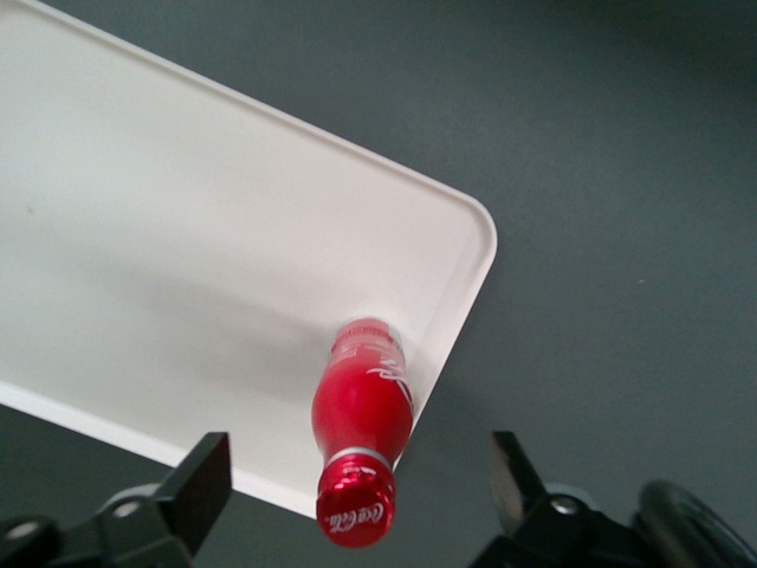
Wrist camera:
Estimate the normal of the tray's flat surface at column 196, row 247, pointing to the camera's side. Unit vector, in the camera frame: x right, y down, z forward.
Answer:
(0.03, 0.16, -0.99)
